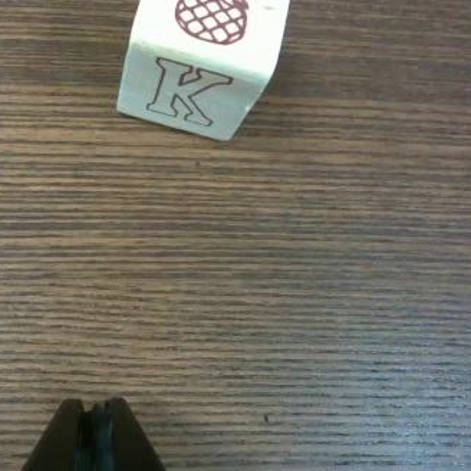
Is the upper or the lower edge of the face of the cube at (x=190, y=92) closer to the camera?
The upper edge.

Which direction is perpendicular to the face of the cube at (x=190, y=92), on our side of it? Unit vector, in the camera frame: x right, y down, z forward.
x=-0.18, y=0.92, z=-0.35

